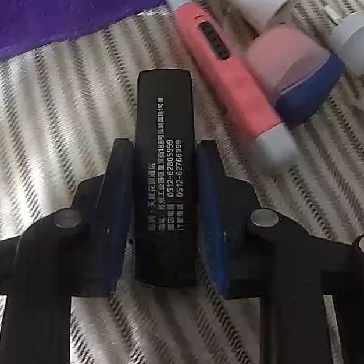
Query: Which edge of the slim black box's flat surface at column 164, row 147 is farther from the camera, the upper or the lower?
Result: the upper edge
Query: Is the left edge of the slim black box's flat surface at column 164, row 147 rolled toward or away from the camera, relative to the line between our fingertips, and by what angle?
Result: 0°
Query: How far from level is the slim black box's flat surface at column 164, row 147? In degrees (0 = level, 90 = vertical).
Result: 2°
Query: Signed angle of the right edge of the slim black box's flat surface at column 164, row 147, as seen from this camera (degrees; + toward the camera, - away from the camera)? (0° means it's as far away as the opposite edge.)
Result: -1
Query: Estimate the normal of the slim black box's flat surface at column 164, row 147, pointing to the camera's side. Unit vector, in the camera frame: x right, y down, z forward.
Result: [0.06, -0.21, -0.98]
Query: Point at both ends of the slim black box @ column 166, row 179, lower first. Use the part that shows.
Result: column 168, row 288 and column 164, row 68
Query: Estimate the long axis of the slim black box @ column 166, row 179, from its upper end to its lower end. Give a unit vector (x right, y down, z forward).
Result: [0.03, 0.98, -0.19]
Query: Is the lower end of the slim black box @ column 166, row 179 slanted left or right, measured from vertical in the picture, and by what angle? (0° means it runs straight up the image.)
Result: right by 1°
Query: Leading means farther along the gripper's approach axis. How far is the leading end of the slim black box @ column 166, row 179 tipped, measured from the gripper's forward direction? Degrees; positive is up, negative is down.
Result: 44
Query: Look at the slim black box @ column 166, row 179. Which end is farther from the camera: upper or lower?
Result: the upper end
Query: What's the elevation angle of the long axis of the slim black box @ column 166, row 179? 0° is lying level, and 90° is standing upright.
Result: 2°
